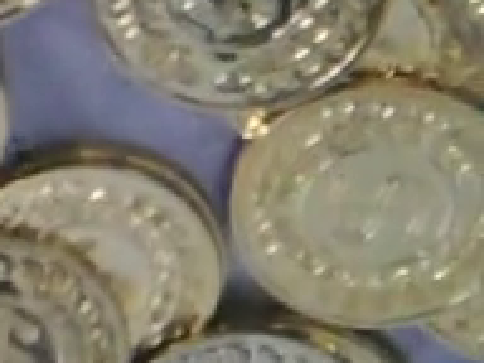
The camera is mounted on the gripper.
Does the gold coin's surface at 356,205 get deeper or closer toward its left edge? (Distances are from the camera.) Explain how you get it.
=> Normal (right, down, forward): (0.21, 0.45, -0.87)
Result: Closer.
